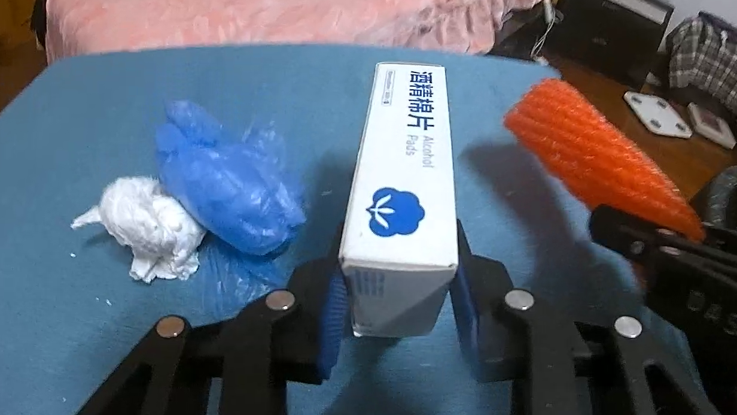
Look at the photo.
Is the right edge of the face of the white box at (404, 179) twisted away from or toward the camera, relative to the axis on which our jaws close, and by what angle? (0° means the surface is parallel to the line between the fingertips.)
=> 1° away
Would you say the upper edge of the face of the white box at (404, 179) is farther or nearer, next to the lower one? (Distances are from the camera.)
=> farther
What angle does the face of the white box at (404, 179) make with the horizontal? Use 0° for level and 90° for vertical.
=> 5°
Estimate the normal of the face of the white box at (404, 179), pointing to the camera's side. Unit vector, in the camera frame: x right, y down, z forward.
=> [-0.02, -0.62, -0.79]
